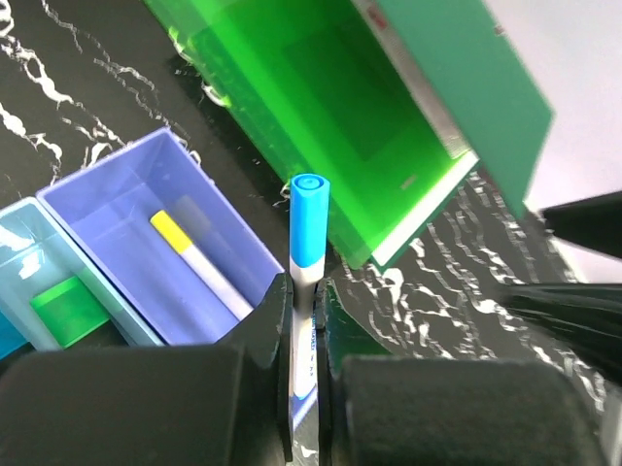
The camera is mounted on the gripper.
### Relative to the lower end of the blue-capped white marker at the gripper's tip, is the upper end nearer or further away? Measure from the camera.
nearer

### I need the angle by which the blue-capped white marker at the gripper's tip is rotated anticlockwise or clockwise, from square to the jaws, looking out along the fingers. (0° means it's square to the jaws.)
clockwise by 1 deg

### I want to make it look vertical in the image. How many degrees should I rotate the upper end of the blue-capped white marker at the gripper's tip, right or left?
turn it left by 2 deg

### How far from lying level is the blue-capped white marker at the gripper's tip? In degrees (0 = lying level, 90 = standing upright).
45 deg

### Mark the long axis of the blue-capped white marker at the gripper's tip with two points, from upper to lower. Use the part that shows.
(310, 174) and (302, 398)

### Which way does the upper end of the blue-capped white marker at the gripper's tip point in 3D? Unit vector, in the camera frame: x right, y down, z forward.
[0.03, -0.79, -0.61]

